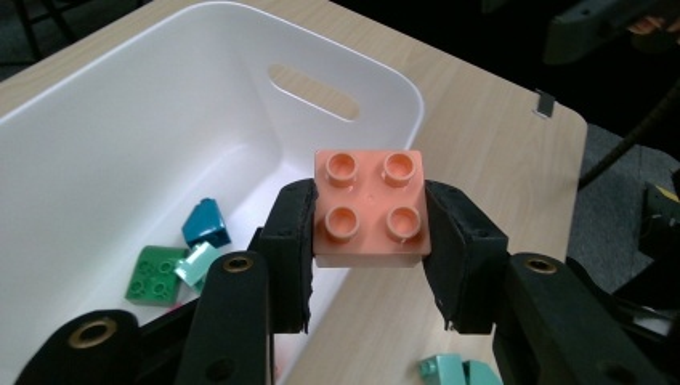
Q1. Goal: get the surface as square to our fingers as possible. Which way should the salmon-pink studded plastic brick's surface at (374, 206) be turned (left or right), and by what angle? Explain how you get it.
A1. Normal (right, down, forward): x=0.00, y=-0.42, z=-0.91
Fingers: x=0.00, y=-0.30, z=0.95
Result: 0 degrees

